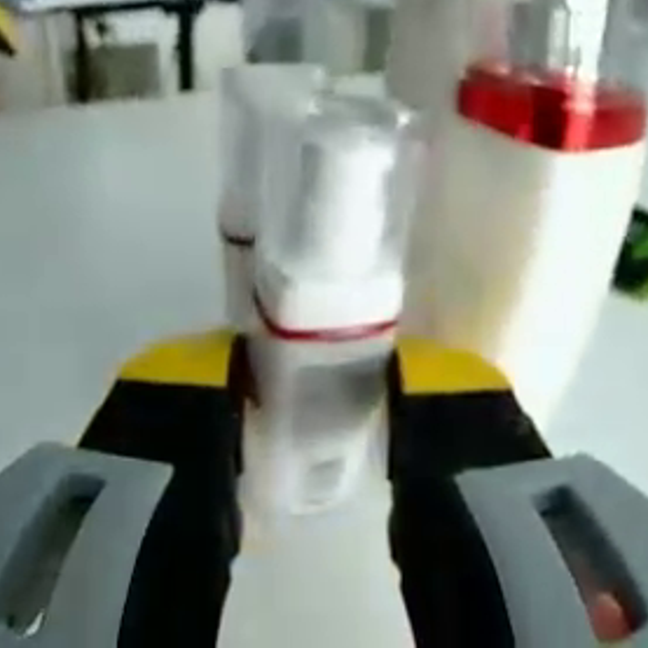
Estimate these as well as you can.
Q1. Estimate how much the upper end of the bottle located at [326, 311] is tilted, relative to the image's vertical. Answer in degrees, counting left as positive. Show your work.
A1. Ends: upper [345, 95]; lower [304, 522]
Result: -5

